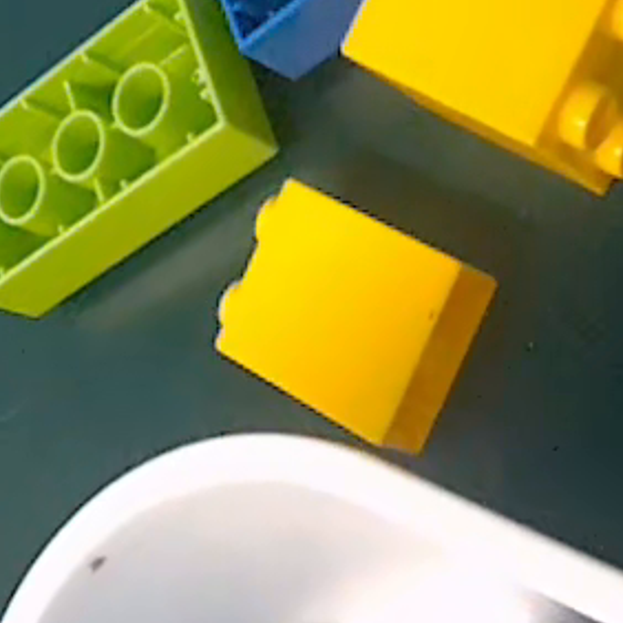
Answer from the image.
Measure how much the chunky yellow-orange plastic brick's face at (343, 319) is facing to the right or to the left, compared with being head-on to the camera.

29 degrees to the left.

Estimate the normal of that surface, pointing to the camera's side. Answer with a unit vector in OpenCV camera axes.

[-0.50, -0.14, -0.86]

